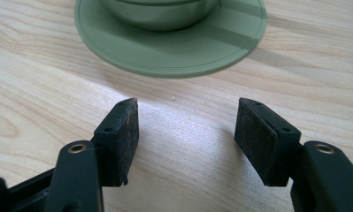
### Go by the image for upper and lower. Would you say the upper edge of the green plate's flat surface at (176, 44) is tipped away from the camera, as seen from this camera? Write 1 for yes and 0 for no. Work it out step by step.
Normal (right, down, forward): [0.03, -0.48, -0.88]
Result: 1

